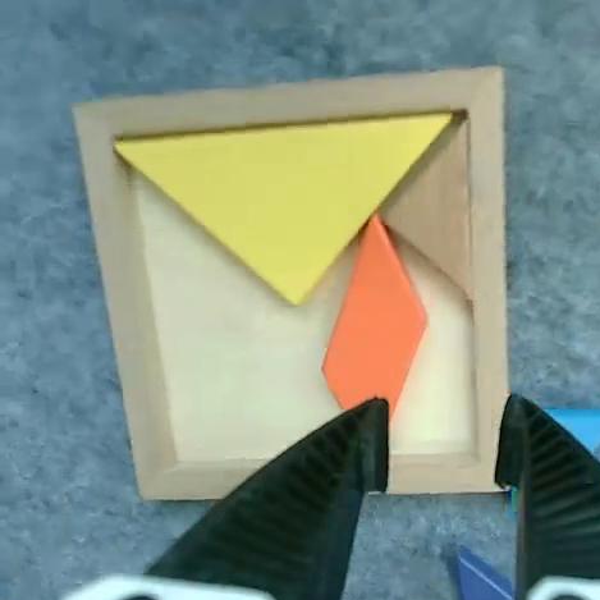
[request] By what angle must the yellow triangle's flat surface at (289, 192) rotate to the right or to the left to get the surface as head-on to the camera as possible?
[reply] turn it right by 19 deg
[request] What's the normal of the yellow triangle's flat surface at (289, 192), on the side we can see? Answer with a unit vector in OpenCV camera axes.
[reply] x=-0.31, y=0.19, z=-0.93
